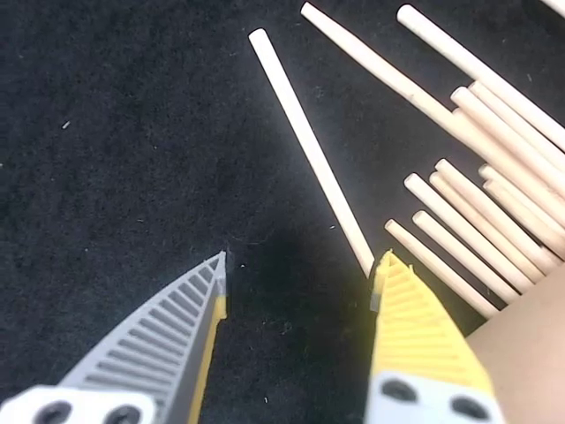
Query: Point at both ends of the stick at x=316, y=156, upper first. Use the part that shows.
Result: x=255, y=31 and x=373, y=274
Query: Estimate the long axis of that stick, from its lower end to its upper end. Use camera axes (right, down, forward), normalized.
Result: (-0.45, -0.89, -0.09)
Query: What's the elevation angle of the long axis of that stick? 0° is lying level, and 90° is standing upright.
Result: 0 deg
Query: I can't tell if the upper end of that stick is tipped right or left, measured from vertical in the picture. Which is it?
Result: left
